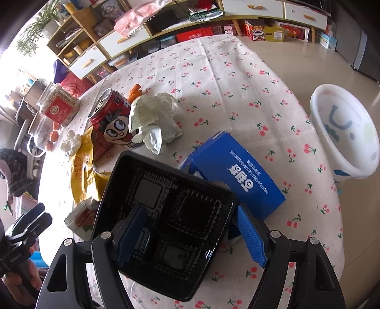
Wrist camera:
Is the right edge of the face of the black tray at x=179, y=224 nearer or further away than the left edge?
nearer

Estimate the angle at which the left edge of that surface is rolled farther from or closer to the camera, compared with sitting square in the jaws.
farther from the camera by 10 deg

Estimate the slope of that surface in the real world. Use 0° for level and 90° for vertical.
7 deg

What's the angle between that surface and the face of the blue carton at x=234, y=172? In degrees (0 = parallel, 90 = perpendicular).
10 deg

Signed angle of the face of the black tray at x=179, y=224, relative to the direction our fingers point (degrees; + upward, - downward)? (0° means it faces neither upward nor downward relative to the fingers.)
29

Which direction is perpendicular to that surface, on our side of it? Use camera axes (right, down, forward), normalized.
(-0.18, -0.32, -0.93)

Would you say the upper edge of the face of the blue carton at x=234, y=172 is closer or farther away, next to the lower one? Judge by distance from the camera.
farther away

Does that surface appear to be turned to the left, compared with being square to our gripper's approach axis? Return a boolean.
true

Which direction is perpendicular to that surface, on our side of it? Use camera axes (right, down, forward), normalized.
(-0.33, -0.39, -0.86)

